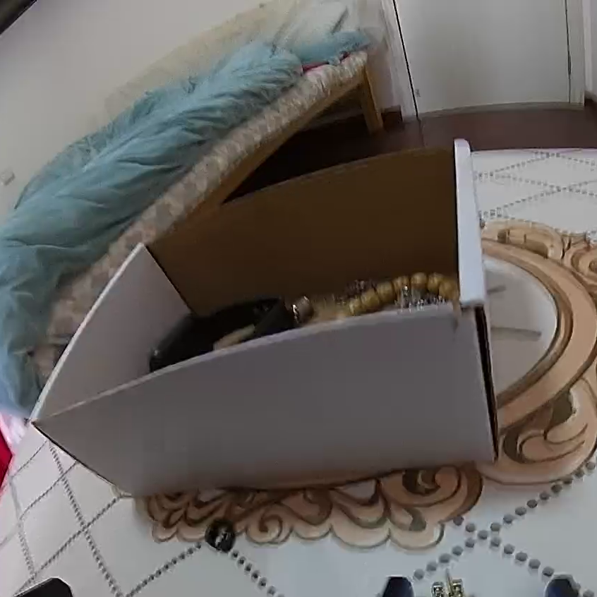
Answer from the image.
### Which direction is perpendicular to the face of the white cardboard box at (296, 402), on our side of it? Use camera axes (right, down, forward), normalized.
[-0.20, 0.63, -0.75]

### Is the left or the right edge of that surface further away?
The left edge

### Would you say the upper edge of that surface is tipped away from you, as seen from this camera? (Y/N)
N

